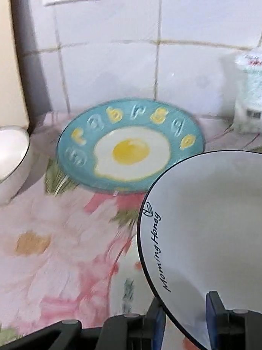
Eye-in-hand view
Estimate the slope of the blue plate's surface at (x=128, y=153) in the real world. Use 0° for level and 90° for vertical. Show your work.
Normal (right, down, forward): x=-0.08, y=-0.68, z=-0.73
Up: x=-0.06, y=-0.68, z=-0.73
Result: 1 deg
